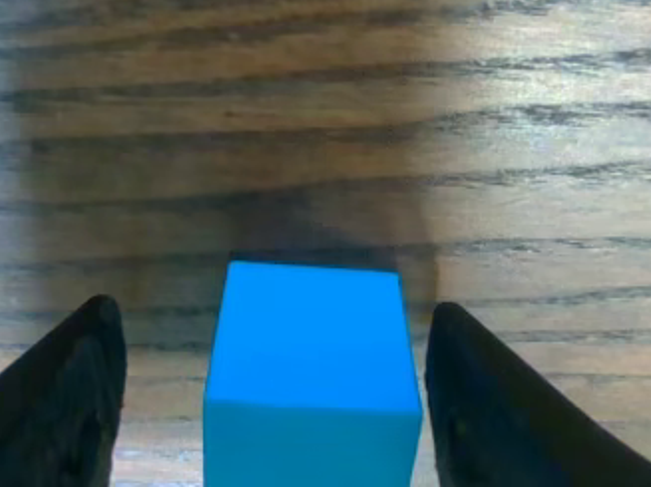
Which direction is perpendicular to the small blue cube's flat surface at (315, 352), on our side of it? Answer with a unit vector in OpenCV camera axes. (0.07, -0.80, -0.59)
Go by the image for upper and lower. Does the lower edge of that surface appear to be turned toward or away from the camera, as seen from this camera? Toward the camera
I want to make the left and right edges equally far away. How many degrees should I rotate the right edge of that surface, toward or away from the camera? Turn it toward the camera by 5 degrees
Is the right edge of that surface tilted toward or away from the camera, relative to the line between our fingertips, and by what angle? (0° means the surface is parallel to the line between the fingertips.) Away from the camera by 4 degrees
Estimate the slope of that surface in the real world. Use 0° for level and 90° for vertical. 88 degrees
